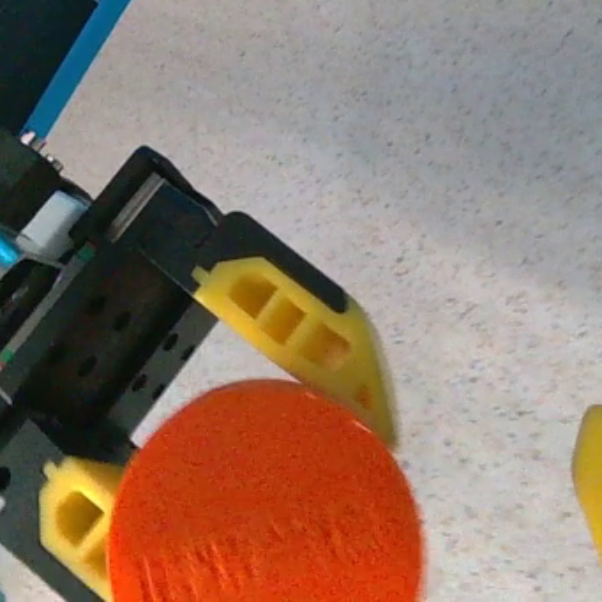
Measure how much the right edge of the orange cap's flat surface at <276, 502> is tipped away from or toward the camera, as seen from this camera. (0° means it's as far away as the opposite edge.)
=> away by 1°
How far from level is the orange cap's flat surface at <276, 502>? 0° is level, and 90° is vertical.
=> 37°
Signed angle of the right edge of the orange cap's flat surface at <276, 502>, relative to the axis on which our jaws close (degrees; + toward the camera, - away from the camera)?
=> 1
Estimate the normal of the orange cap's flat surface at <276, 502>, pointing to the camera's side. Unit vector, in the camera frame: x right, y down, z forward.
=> x=0.05, y=-0.12, z=-0.99
